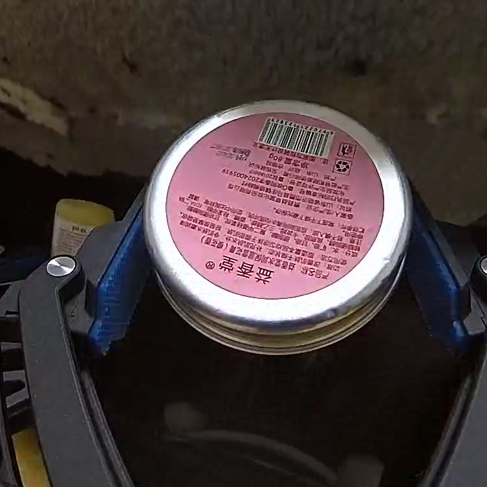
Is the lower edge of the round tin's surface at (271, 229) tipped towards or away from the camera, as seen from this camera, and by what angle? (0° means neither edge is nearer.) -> 24 deg towards the camera
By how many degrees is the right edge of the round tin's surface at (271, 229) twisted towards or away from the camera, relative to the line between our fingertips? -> 3 deg towards the camera
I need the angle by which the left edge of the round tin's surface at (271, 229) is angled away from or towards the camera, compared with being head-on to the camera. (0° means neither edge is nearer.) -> 3 deg away from the camera
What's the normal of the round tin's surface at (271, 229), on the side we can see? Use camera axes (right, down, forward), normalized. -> [-0.11, -0.37, -0.92]
